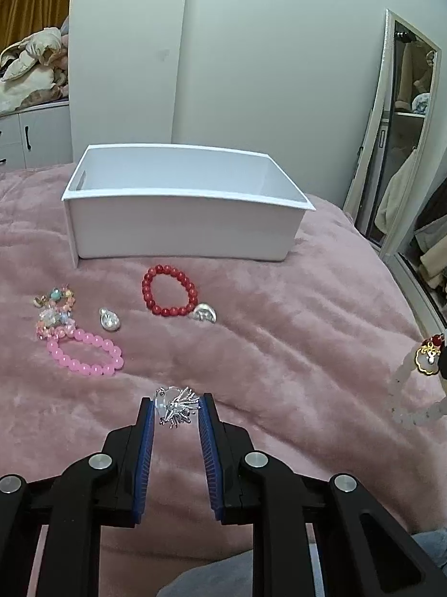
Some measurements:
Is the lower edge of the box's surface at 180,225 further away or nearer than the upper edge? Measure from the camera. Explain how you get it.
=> Normal (right, down, forward): [0.16, 0.80, -0.58]
Result: Further away.
